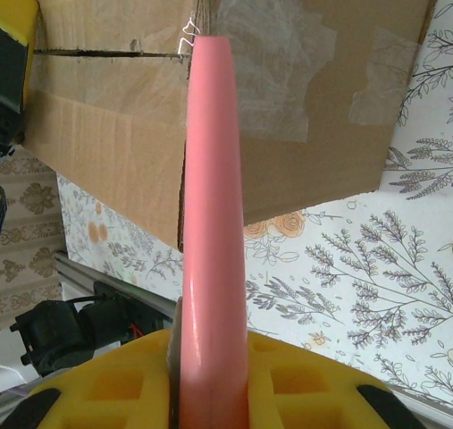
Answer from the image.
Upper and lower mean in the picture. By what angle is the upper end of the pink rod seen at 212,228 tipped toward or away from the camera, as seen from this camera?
9° away
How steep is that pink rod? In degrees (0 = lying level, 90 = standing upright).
15°
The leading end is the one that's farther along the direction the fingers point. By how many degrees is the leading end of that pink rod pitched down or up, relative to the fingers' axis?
56° up
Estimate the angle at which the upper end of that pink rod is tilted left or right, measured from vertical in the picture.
1° left
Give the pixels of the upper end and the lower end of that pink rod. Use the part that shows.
210,36 and 214,428
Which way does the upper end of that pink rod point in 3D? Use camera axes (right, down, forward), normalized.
(-0.02, -0.99, 0.15)
